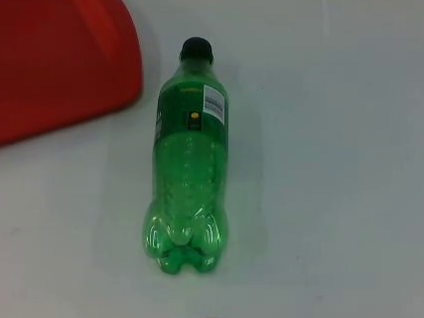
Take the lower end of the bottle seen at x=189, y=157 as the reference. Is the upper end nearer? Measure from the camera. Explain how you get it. Ends: upper x=195, y=37; lower x=182, y=274
Axis, lower to upper (right, down, forward): x=0.02, y=-0.80, z=0.61
Result: No
